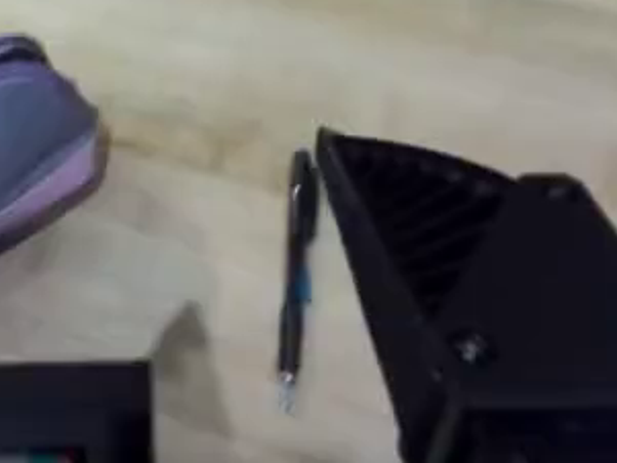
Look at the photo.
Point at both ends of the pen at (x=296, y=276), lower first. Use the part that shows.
(x=283, y=412) and (x=307, y=150)
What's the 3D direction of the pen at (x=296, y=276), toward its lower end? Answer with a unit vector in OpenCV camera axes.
(-0.10, 0.95, -0.29)
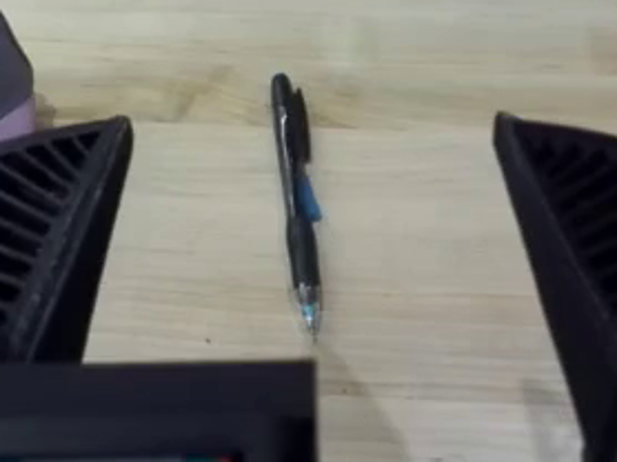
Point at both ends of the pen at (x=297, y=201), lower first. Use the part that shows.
(x=311, y=337) and (x=284, y=73)
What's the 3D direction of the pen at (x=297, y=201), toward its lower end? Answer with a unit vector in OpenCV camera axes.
(0.09, 0.79, -0.60)
